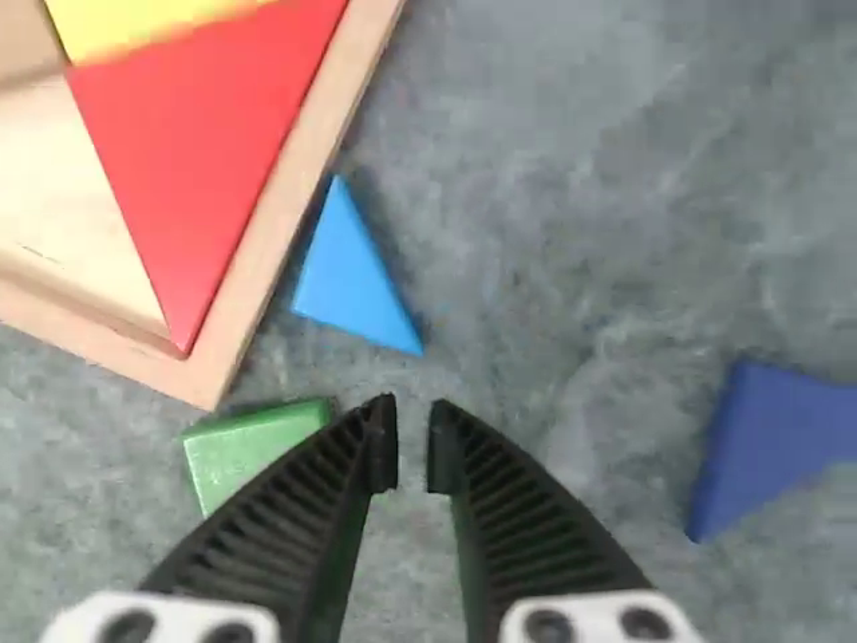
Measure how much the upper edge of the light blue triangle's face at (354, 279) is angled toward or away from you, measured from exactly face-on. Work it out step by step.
Normal (right, down, forward): [0.02, 0.18, -0.98]
Result: 6° toward me

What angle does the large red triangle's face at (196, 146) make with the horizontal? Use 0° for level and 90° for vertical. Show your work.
Normal (right, down, forward): [0.03, 0.10, -0.99]
Up: [0.01, 0.11, -0.99]
Result: 1°

